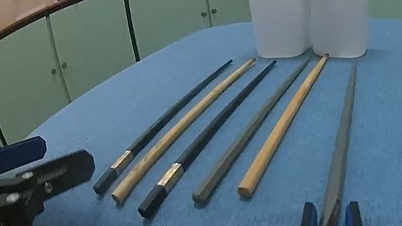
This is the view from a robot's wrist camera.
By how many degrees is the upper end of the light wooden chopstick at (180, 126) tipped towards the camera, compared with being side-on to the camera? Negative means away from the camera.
-49
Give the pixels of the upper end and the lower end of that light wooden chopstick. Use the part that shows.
(254, 58) and (114, 200)
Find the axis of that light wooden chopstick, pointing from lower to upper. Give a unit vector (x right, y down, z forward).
x=0.49, y=-0.47, z=0.73
